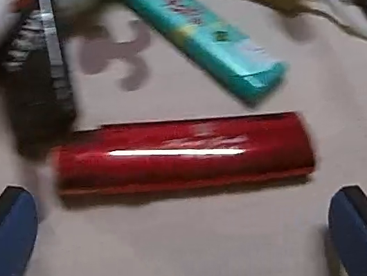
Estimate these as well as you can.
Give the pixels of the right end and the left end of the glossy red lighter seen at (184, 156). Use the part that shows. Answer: (313, 144) and (55, 163)
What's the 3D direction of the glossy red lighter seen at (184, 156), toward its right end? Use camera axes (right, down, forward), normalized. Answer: (0.99, -0.07, 0.15)
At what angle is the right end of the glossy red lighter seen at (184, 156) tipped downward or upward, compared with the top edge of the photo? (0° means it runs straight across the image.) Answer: up by 4 degrees
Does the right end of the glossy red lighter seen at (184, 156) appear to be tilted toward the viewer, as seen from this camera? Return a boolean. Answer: false
